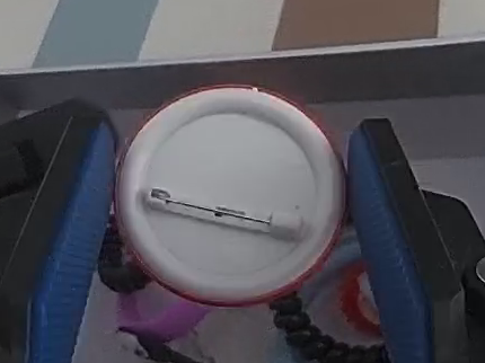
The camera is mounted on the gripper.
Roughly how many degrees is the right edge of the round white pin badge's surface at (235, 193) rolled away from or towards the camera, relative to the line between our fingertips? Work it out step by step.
Normal (right, down, forward): (0.01, -0.17, -0.99)
Line between the fingertips: (1.00, 0.00, 0.02)
Result: 0 degrees
